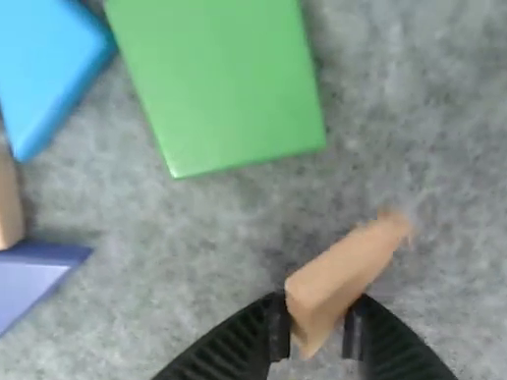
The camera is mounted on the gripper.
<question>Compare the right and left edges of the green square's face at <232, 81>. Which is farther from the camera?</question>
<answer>The left edge</answer>
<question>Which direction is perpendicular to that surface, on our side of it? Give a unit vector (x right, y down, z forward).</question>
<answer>(-0.10, 0.29, -0.95)</answer>
